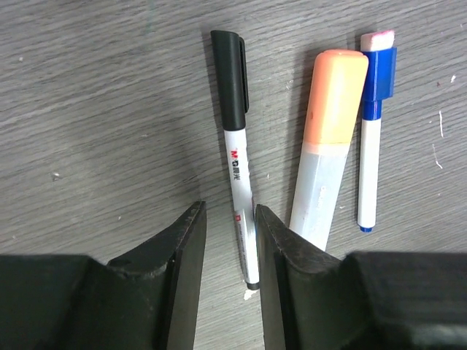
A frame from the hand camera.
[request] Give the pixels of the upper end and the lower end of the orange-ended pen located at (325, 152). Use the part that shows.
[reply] (342, 50) and (308, 246)
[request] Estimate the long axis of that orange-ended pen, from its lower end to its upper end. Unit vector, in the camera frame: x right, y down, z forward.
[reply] (0.03, -0.91, -0.42)
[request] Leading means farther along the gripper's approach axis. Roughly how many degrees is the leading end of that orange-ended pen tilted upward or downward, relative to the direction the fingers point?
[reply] 64° upward.
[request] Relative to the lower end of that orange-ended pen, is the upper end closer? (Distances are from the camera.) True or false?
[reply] True.
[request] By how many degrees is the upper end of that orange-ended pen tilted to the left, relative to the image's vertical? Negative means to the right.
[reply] -10
